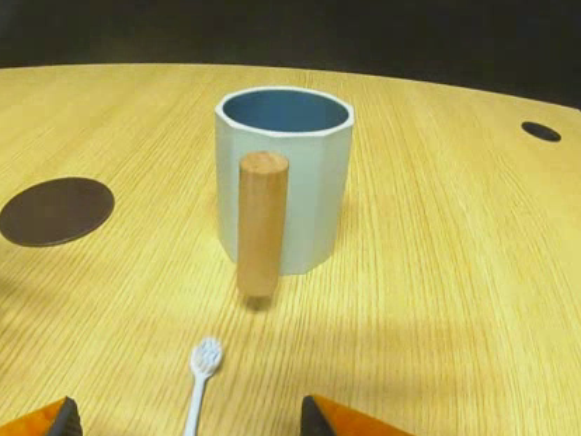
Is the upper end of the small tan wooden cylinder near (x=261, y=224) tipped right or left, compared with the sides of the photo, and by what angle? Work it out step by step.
Ends: upper (x=265, y=152); lower (x=255, y=295)
Result: 4° right.
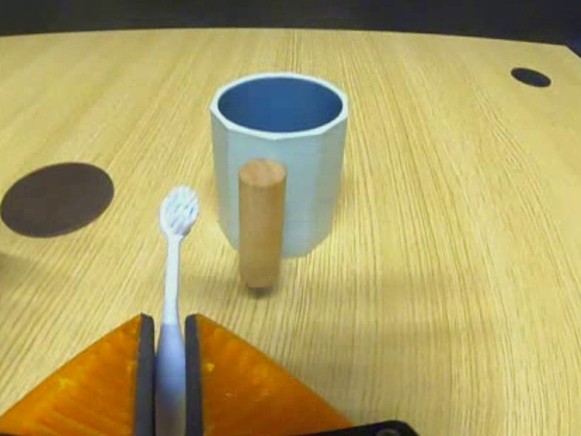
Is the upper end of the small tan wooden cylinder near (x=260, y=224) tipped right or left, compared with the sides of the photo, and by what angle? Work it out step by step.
Ends: upper (x=261, y=159); lower (x=258, y=289)
Result: 1° right.
